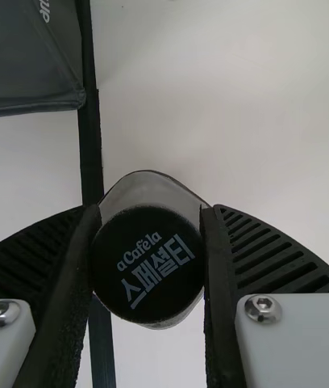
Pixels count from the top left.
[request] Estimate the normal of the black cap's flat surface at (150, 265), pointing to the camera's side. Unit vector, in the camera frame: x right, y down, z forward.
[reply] x=-0.06, y=0.03, z=-1.00
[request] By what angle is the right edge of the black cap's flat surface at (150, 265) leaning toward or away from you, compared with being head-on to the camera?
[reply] toward by 6°
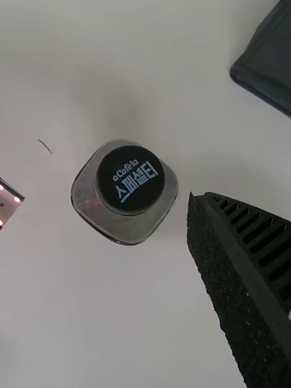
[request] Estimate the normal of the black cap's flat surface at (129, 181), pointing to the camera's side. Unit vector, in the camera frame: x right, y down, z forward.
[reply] x=0.12, y=-0.13, z=-0.98
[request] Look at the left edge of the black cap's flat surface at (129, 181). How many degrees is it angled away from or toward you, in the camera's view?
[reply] toward by 5°
